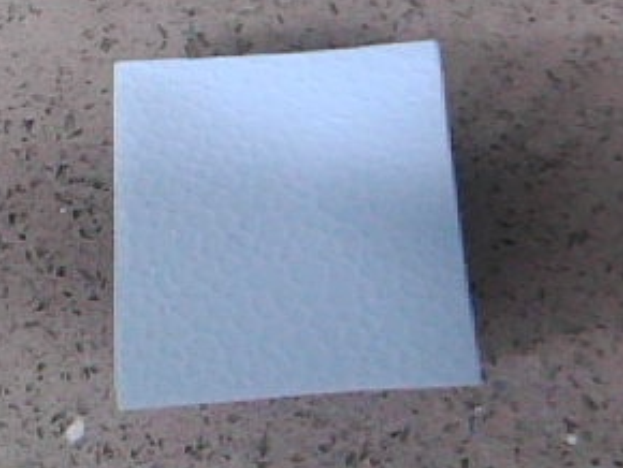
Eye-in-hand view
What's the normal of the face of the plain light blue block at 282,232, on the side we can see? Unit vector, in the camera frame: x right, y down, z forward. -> x=-0.03, y=-0.10, z=-0.99
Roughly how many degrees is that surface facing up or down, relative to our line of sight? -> up by 6°
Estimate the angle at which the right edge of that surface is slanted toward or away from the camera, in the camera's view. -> toward the camera by 3°
